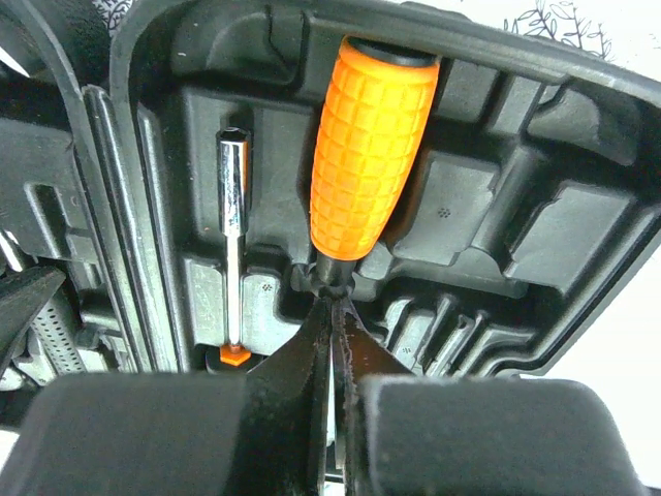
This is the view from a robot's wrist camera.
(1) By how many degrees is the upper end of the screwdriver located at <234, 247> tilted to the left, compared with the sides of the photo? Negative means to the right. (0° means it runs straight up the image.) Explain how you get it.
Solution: Ends: upper <234, 128>; lower <234, 365>
Result: 0
